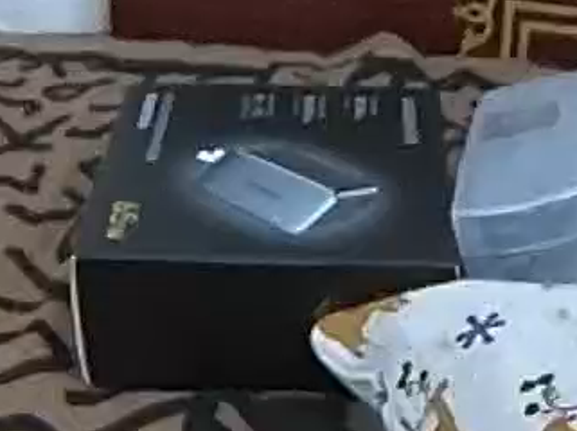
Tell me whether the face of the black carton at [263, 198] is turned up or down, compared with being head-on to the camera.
up
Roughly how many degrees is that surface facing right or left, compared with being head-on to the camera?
1° left
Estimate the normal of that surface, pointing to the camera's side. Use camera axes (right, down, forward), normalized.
(0.00, -0.84, -0.54)
